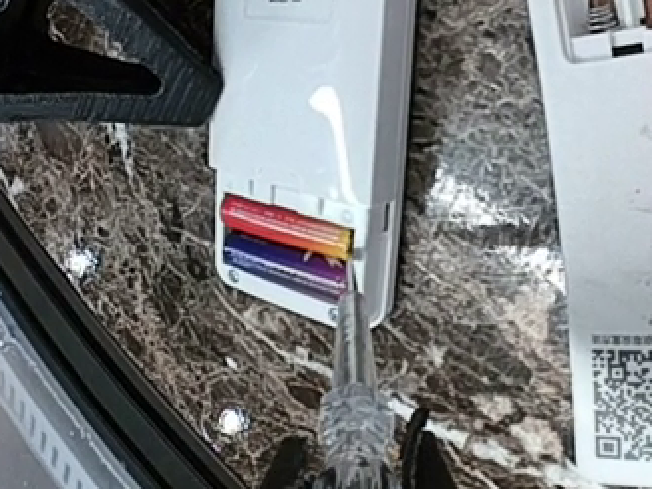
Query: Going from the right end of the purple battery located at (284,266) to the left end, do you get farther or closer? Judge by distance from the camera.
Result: farther
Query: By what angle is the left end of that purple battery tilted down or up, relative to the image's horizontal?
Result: 17 deg up
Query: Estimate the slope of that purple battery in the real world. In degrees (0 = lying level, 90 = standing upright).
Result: 1 deg
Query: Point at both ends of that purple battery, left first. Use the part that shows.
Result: (222,247) and (346,284)
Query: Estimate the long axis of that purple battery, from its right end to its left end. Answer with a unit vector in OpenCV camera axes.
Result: x=-0.81, y=-0.21, z=0.55
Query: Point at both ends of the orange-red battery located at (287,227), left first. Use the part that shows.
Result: (221,207) and (354,246)
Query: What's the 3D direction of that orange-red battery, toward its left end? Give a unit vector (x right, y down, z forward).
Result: x=-0.80, y=-0.23, z=0.55
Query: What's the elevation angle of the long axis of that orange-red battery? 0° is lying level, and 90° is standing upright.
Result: 1 deg
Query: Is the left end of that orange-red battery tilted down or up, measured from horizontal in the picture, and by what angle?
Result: 16 deg up
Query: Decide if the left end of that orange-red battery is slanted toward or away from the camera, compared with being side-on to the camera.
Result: away from the camera
